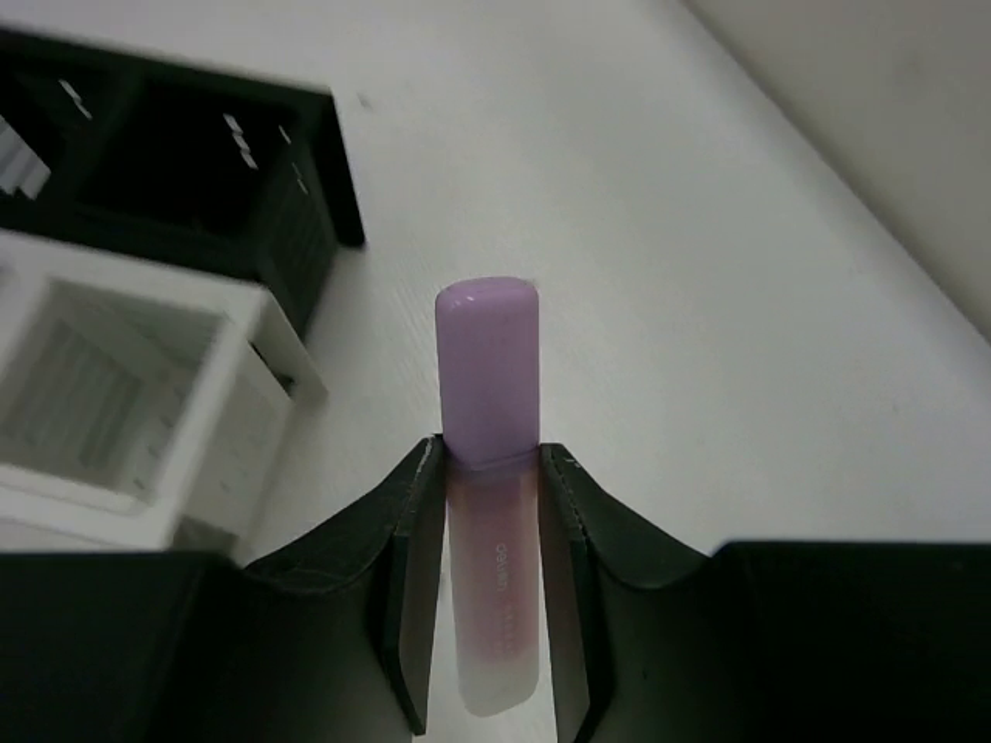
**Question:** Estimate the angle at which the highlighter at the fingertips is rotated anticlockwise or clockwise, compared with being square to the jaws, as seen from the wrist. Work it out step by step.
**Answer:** Ends: upper x=494, y=277; lower x=497, y=715
Axis, lower to upper (right, down, forward): (-0.01, -0.95, -0.32)
Fingers: (0.00, -0.76, 0.65)
Result: 0°.

